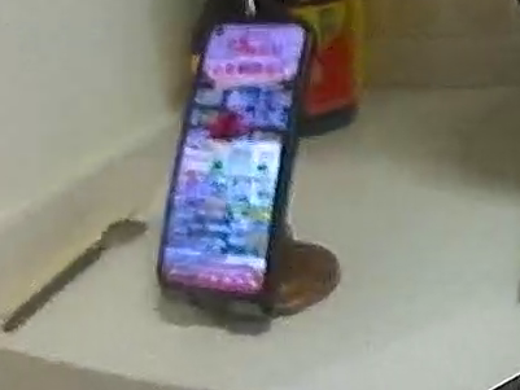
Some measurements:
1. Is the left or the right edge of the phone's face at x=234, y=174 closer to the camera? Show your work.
Normal (right, down, forward): (-0.48, -0.32, -0.81)
Result: The right edge.
